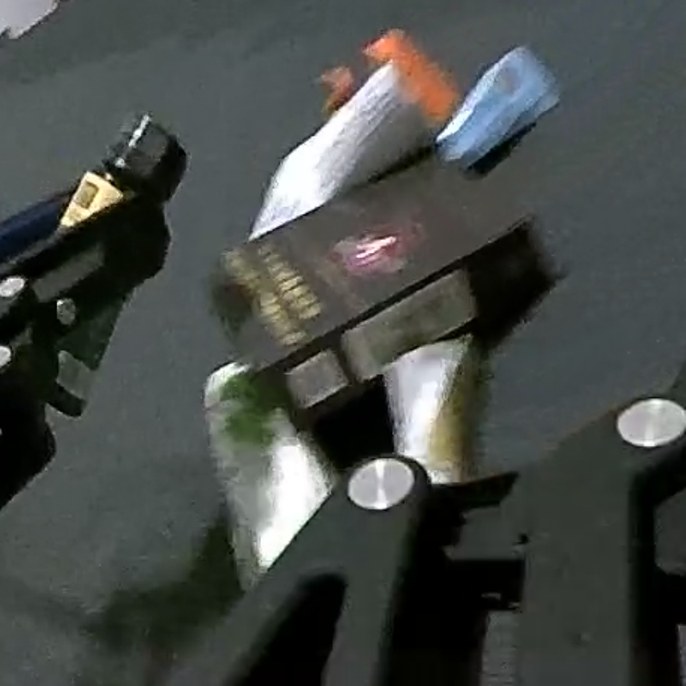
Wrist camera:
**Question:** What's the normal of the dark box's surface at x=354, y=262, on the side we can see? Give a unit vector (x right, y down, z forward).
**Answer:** x=-0.32, y=-0.73, z=-0.61

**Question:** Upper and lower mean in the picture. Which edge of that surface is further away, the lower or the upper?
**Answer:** upper

